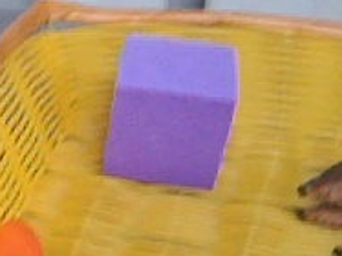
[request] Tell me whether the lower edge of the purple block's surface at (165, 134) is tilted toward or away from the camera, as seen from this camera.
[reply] away from the camera
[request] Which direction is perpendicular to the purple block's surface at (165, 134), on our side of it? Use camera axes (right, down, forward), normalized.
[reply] (-0.03, 0.55, -0.83)
